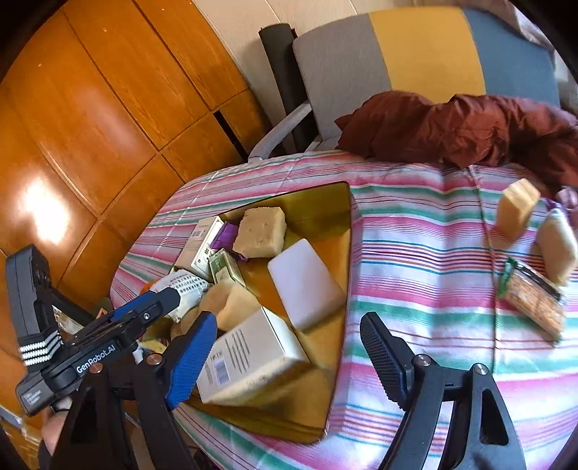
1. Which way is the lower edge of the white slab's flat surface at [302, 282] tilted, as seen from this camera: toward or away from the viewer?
toward
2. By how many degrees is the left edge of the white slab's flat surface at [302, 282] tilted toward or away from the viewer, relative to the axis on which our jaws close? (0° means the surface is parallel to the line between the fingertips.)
away by 27 deg
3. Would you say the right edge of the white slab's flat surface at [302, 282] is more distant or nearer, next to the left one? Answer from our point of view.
nearer
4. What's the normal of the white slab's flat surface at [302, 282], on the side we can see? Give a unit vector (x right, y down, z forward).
[-0.45, -0.64, -0.63]
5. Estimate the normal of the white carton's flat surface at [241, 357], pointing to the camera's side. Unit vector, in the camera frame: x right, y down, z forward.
[-0.44, -0.61, -0.66]
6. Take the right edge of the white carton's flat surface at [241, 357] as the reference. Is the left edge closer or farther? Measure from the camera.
farther
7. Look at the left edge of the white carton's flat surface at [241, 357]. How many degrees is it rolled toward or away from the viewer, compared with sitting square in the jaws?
away by 27 deg
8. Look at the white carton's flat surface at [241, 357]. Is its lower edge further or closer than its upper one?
closer
